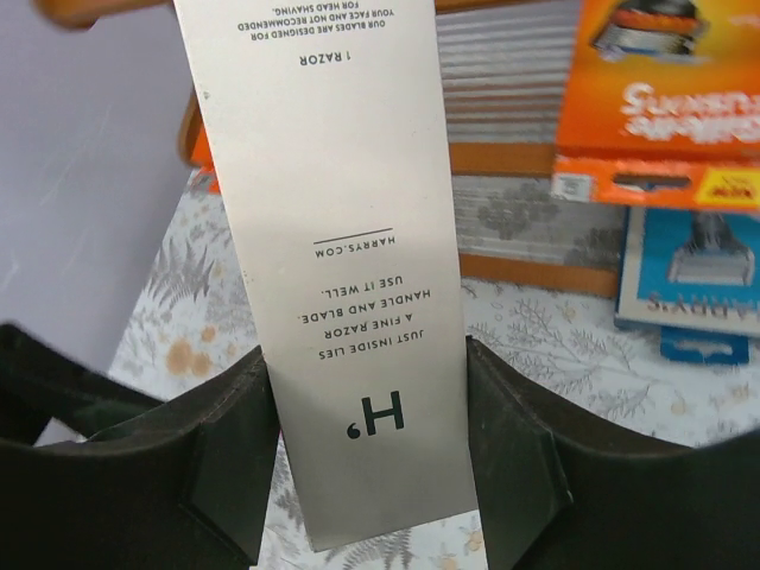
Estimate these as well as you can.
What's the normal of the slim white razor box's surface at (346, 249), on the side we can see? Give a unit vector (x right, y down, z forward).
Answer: [0.14, 0.24, -0.96]
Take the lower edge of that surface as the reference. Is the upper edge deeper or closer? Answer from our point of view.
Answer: Closer
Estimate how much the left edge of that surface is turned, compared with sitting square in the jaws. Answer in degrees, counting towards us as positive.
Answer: 8
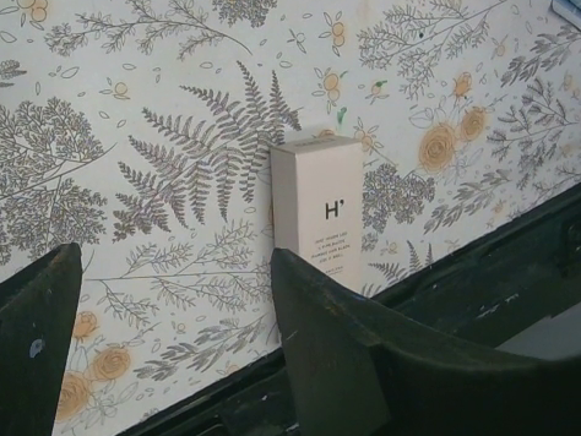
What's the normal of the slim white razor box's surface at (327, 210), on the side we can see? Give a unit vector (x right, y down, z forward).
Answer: [0.55, 0.28, -0.79]
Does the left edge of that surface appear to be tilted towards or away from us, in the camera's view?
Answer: Towards
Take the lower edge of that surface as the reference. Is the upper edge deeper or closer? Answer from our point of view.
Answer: Closer
